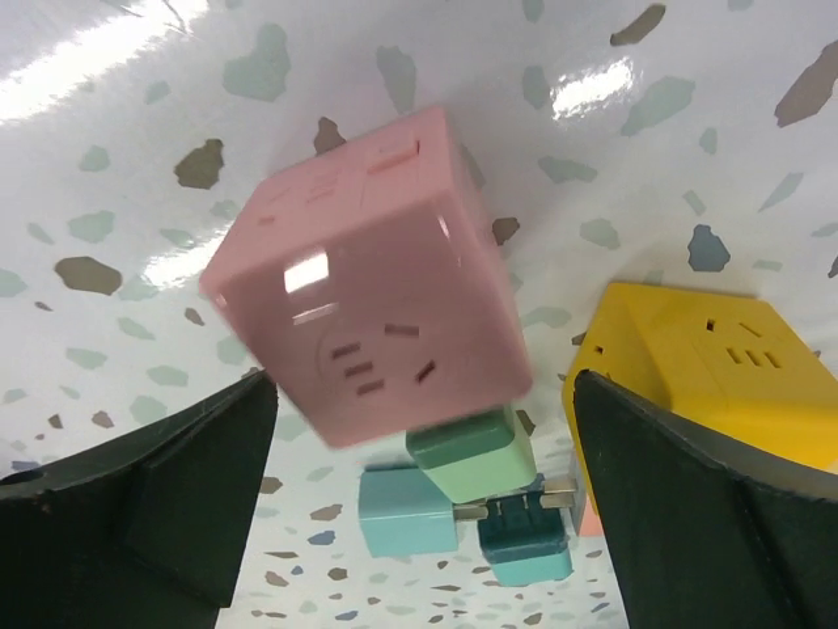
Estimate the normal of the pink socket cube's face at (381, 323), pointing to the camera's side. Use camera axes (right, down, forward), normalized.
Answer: [0.00, 0.57, -0.82]
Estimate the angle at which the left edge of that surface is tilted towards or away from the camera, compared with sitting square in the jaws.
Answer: 1° towards
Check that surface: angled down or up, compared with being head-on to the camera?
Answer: down
